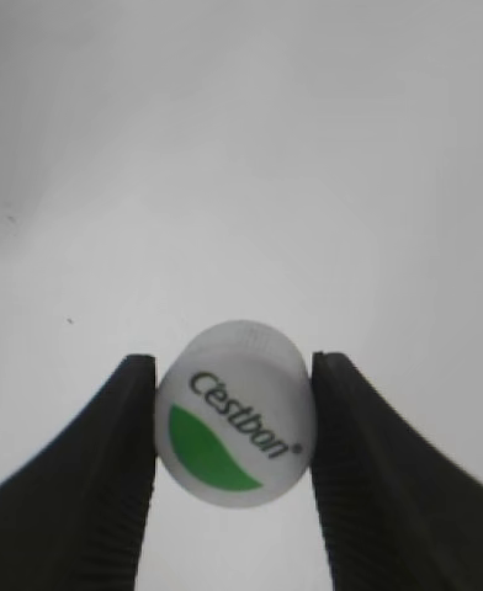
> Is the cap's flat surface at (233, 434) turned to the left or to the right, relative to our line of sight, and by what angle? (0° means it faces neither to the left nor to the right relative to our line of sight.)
Left by 4 degrees
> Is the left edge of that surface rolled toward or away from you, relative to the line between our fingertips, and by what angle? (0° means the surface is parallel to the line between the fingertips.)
Away by 5 degrees
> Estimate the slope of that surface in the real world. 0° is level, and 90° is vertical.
7 degrees
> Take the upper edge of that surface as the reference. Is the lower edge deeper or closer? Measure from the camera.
Deeper
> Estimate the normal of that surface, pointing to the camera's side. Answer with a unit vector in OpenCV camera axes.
(-0.06, 0.13, -0.99)
